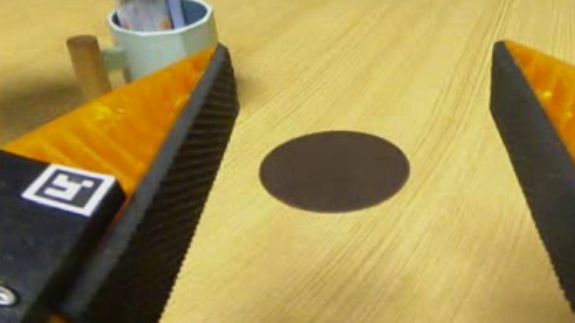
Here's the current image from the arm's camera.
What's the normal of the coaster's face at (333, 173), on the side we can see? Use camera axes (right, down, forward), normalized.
(-0.09, -0.71, -0.70)
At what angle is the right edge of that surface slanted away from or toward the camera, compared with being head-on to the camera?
5 deg toward the camera
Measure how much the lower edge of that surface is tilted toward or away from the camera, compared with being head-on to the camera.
44 deg toward the camera
